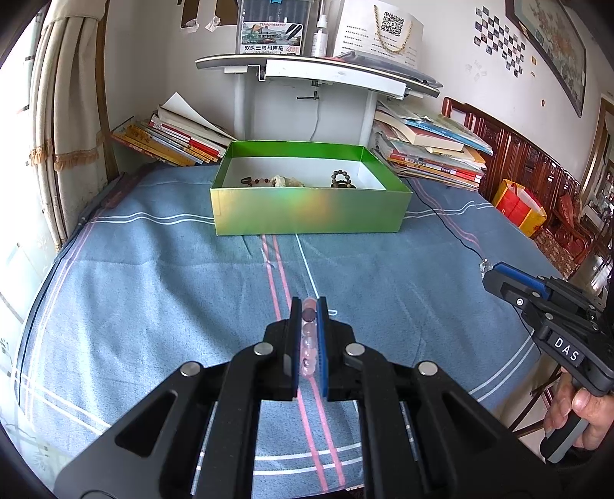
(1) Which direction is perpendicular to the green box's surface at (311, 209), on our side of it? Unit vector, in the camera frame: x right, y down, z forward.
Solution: [0.15, 0.69, -0.71]
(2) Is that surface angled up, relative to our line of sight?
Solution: no
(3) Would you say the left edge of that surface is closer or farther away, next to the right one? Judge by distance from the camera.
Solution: closer
